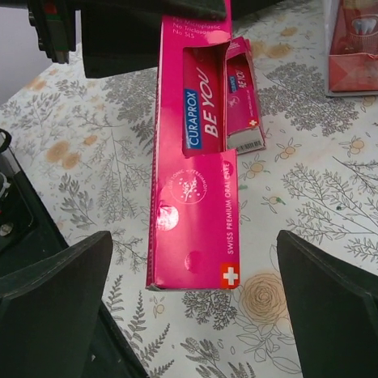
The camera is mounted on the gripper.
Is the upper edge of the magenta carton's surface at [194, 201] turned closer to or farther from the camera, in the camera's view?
Farther from the camera

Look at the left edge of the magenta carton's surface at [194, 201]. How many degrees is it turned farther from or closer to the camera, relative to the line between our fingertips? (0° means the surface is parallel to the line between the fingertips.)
Closer to the camera by 9 deg

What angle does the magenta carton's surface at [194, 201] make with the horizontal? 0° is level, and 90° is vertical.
33 deg

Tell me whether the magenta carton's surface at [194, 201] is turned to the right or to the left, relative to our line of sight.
To the right

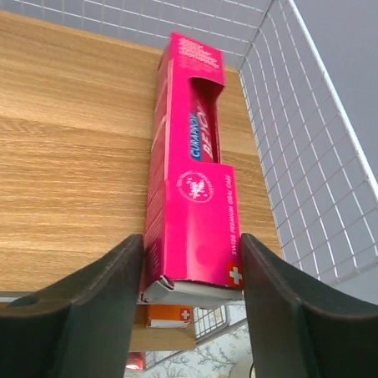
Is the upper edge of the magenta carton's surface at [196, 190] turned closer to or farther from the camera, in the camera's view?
Farther from the camera

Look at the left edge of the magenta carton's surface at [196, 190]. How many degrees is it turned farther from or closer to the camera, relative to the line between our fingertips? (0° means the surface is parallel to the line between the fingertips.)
Closer to the camera by 19 deg

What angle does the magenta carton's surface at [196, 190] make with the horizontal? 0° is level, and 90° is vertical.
1 deg

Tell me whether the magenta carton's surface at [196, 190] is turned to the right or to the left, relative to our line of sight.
To the right

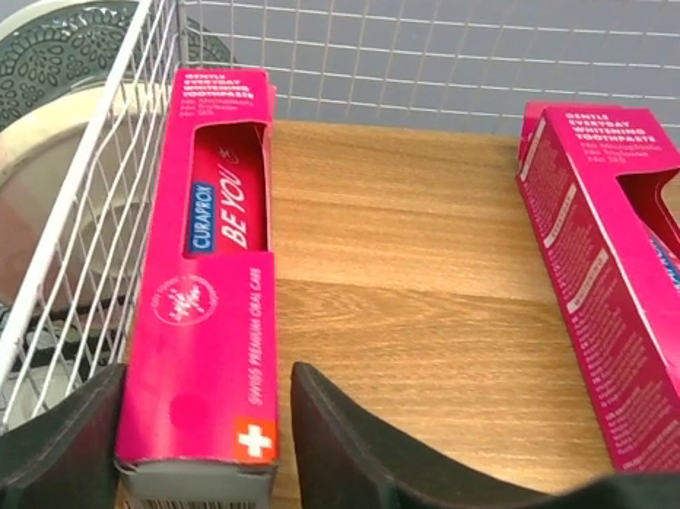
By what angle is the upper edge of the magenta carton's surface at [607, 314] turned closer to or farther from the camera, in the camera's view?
Farther from the camera by 5 deg

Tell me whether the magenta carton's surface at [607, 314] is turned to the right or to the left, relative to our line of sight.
To the left

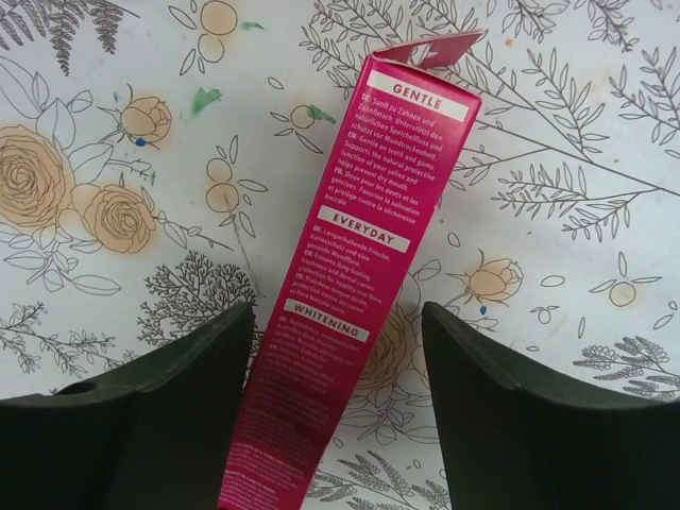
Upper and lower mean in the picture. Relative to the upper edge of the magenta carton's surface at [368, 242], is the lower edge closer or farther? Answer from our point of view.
Farther

